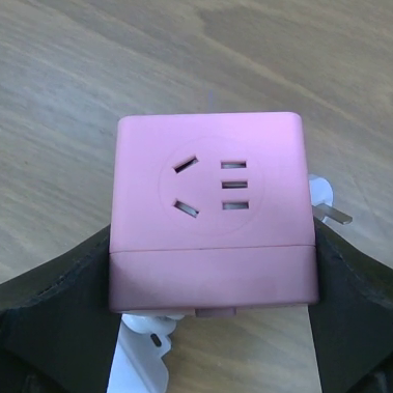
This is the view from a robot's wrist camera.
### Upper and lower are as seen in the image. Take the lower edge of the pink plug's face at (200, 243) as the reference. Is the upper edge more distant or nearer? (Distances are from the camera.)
more distant

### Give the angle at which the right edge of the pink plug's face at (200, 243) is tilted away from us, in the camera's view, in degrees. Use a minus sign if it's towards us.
-4

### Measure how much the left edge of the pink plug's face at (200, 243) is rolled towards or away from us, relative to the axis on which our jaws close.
1 deg towards

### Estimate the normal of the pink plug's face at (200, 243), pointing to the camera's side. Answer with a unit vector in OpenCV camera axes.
x=-0.08, y=-0.33, z=-0.94

